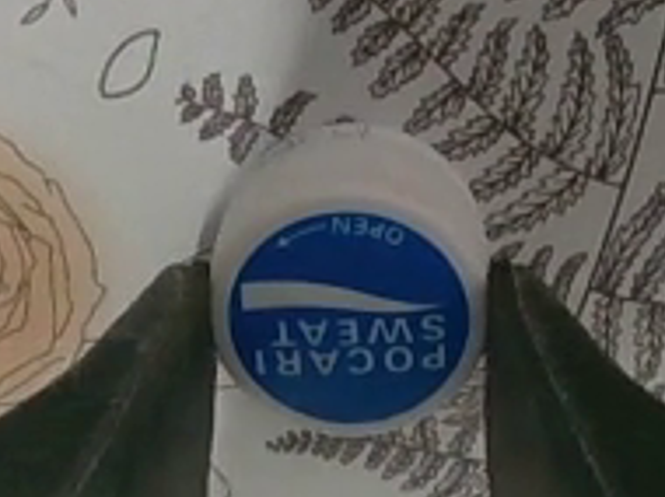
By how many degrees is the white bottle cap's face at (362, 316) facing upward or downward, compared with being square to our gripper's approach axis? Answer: 30 deg upward
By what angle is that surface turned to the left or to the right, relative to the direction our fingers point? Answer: 1 deg to the right
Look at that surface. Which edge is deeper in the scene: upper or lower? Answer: the lower edge
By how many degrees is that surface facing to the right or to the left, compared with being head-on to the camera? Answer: 0 deg
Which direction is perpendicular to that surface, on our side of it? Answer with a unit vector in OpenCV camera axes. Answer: x=-0.01, y=0.42, z=-0.91
